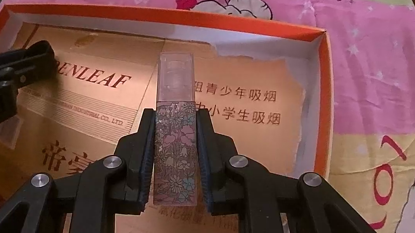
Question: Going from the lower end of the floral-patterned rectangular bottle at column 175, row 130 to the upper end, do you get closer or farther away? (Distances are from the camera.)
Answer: farther away

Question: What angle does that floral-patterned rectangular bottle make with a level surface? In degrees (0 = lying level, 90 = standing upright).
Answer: 0 degrees

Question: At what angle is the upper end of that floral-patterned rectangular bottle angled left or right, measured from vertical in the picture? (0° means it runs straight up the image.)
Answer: 0 degrees

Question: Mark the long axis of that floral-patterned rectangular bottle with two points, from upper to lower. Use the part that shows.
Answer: column 174, row 52 and column 176, row 207

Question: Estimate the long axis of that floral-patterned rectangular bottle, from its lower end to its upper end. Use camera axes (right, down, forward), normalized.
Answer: (-0.06, -0.95, 0.30)

